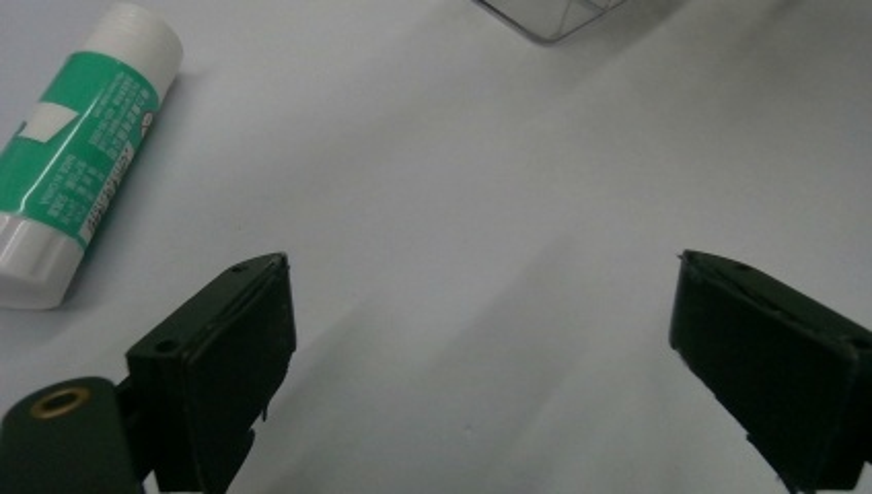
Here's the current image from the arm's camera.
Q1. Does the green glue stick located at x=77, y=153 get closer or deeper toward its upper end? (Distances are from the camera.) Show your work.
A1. Ends: upper x=148, y=10; lower x=0, y=306
Axis, lower to upper (right, down, forward): [0.00, -0.88, 0.48]
Result: deeper

